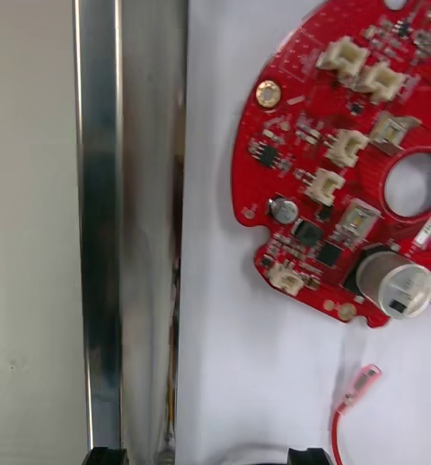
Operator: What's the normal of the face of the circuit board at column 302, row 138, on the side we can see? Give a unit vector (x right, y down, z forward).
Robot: x=0.07, y=0.23, z=-0.97
